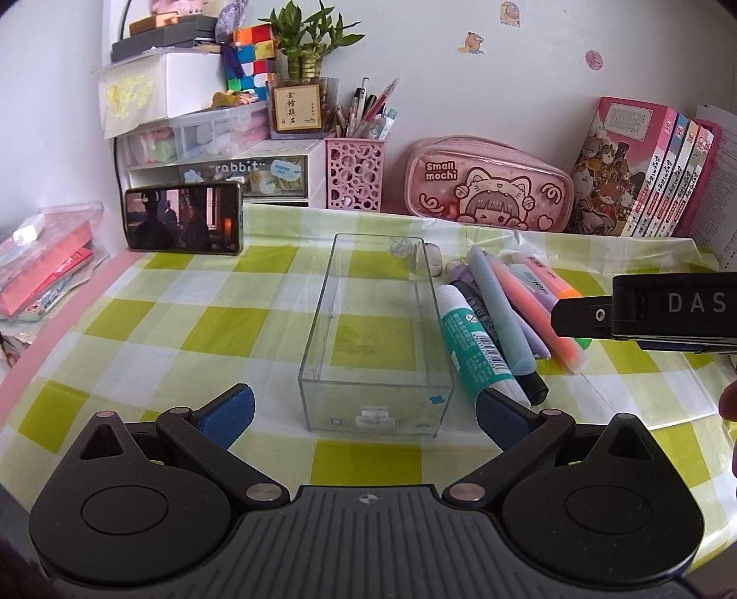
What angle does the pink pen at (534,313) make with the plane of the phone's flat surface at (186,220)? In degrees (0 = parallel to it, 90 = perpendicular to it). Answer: 60 degrees
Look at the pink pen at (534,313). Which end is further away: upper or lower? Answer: upper
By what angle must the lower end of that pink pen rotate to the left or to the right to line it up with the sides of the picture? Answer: turn it left by 39 degrees
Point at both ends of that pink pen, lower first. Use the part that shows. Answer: (579,372) and (485,256)
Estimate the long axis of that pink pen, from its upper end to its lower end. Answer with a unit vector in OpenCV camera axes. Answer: x=0.29, y=0.65, z=-0.71
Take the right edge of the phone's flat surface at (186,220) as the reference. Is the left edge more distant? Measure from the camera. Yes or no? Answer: yes
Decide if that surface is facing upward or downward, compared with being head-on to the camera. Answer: down
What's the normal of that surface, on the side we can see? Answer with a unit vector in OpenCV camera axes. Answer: x=-0.09, y=0.36, z=-0.93
